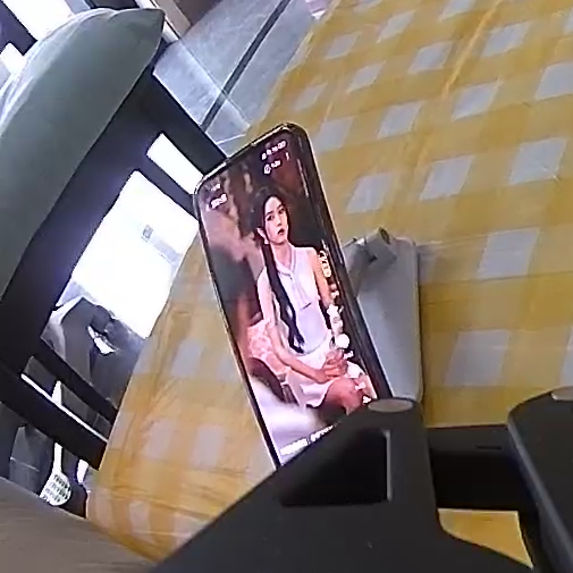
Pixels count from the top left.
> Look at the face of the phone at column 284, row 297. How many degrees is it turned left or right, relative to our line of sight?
Left by 38 degrees.
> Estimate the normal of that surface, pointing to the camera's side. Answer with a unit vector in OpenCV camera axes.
(-0.61, -0.01, -0.79)
